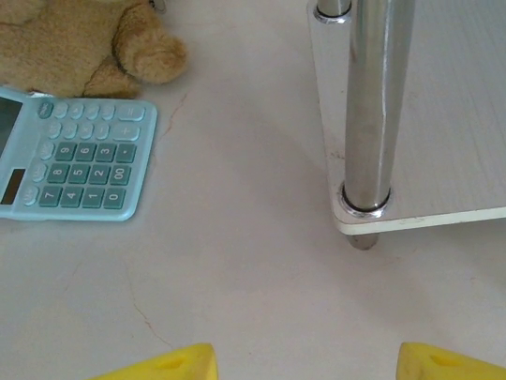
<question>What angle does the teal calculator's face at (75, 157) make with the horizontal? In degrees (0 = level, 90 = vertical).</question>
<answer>10 degrees</answer>
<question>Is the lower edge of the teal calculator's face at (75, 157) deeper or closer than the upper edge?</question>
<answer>closer</answer>
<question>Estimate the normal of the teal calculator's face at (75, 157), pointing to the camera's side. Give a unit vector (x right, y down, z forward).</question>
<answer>(-0.06, -0.46, -0.88)</answer>
